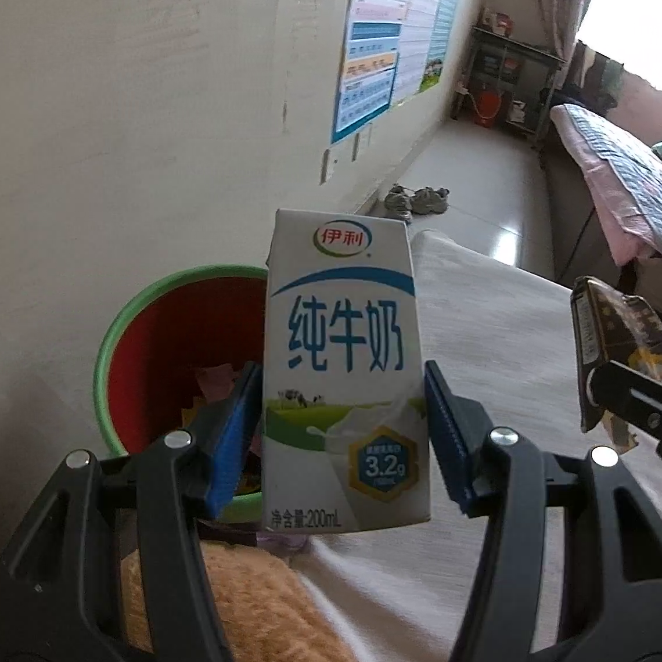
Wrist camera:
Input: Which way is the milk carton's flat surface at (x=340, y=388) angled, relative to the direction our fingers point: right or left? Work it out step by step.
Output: Normal (right, down, forward): x=0.12, y=-0.33, z=-0.93
Fingers: x=0.02, y=-0.40, z=0.92
Result: right
